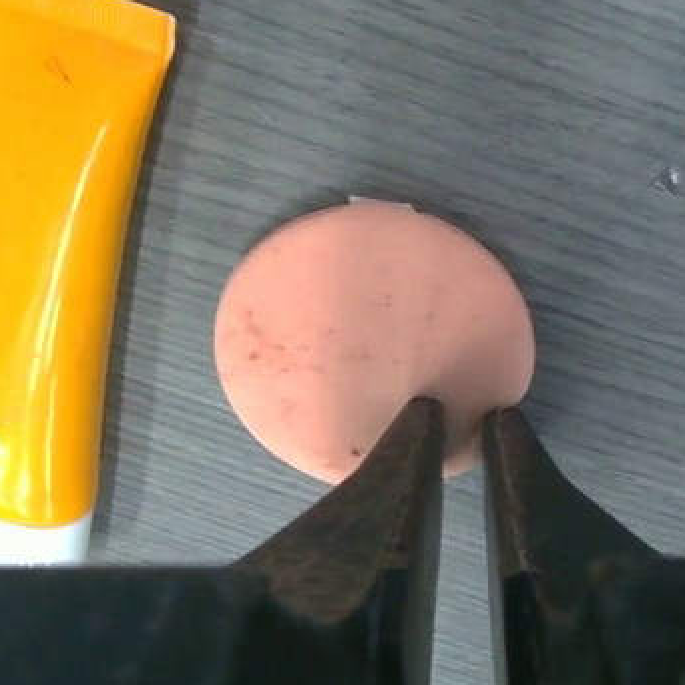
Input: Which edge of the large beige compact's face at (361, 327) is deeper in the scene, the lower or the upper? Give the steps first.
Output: Normal (right, down, forward): (-0.22, 0.41, -0.89)
Result: The lower edge
